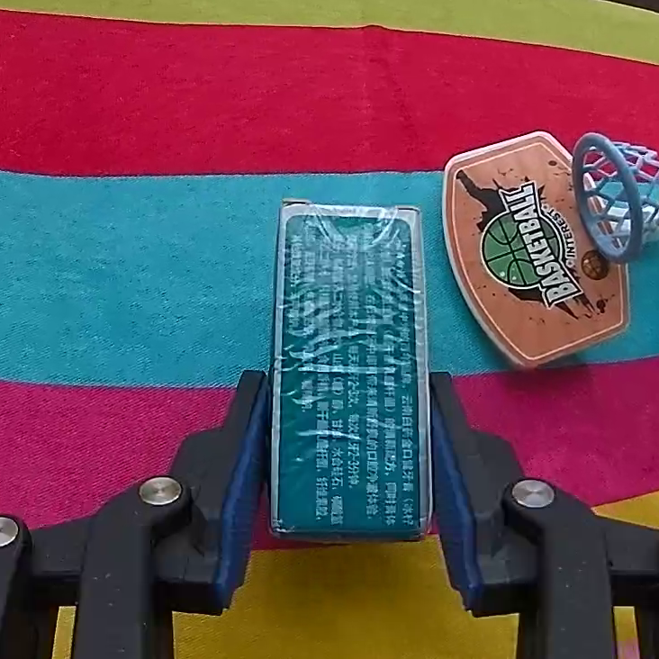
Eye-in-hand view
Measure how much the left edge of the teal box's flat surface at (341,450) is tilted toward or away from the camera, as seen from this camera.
toward by 3°
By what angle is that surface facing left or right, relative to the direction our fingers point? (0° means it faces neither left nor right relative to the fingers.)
right by 3°
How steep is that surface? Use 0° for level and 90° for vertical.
4°
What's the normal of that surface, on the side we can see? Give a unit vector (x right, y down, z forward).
[0.04, -0.32, -0.95]
